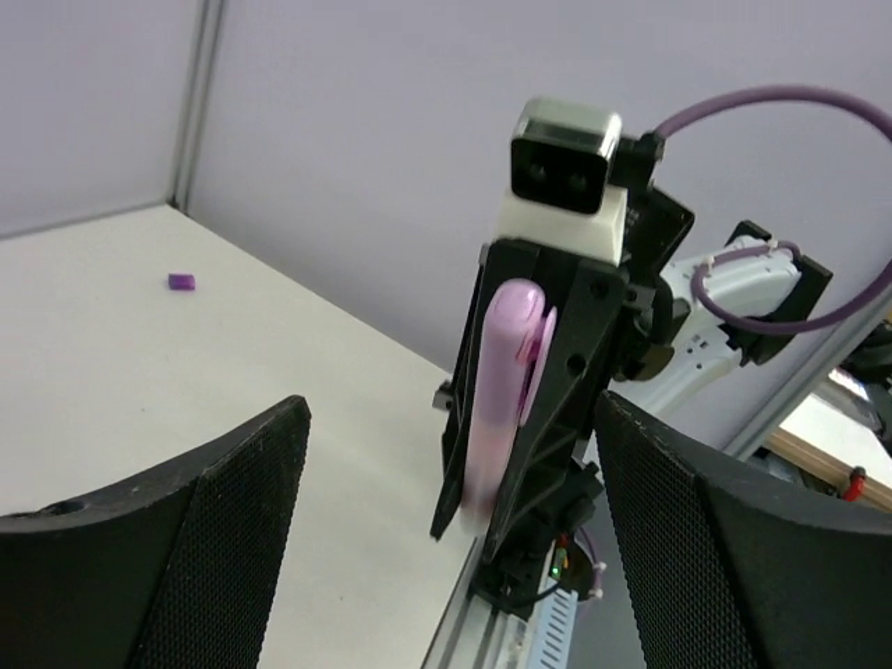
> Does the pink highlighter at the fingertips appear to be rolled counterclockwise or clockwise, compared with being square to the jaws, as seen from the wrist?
clockwise
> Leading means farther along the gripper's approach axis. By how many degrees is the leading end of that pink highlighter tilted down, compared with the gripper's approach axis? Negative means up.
-73
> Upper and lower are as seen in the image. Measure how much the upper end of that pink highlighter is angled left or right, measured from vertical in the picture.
14° right
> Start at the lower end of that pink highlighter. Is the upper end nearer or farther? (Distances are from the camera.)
nearer
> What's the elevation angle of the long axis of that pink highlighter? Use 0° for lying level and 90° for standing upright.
75°
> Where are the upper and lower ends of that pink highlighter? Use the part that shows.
x=530, y=281 and x=468, y=531
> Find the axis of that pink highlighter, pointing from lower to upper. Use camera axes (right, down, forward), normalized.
(0.13, -0.83, -0.54)
